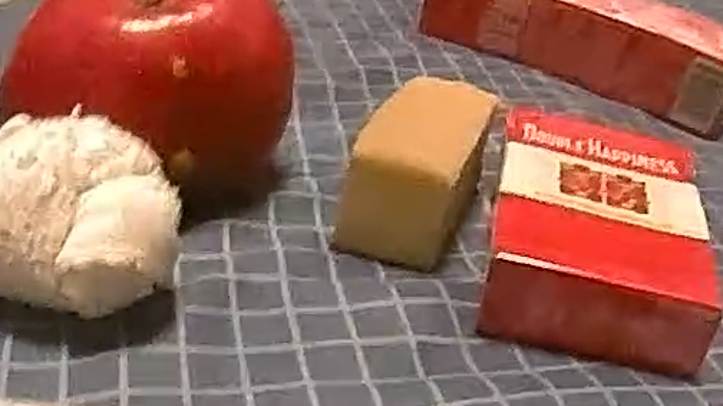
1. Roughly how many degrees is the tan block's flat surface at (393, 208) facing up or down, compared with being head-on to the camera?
down by 27 degrees
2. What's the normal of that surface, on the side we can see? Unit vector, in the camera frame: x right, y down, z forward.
x=-0.14, y=0.45, z=-0.88
